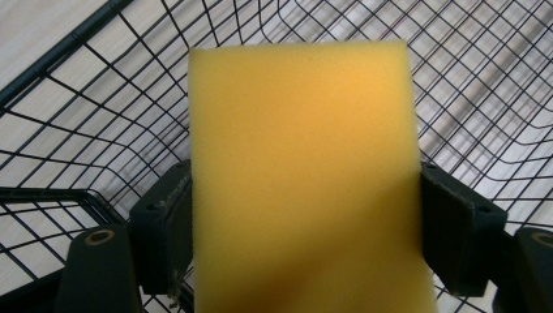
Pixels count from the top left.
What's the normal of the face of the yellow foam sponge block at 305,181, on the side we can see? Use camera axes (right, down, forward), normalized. x=0.04, y=-0.04, z=-1.00
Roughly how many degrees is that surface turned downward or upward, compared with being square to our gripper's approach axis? Up by 21°.
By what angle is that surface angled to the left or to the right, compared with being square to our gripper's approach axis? Right by 2°.
